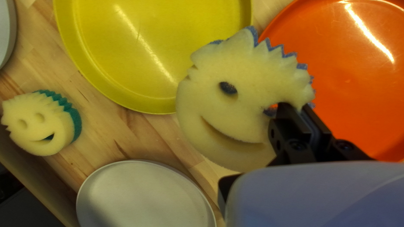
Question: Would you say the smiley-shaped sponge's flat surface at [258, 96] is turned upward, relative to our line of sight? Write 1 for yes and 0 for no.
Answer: 0

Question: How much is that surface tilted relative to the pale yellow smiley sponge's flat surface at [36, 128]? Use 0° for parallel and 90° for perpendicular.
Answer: 16 degrees

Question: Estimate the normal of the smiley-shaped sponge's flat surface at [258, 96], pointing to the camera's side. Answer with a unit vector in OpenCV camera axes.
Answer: x=-0.30, y=0.47, z=-0.83

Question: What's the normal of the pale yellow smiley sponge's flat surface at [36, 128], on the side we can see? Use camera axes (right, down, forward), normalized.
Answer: x=-0.10, y=0.31, z=-0.95

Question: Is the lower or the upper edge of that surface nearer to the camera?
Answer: upper

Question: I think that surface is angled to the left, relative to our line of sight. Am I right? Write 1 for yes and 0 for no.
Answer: 1

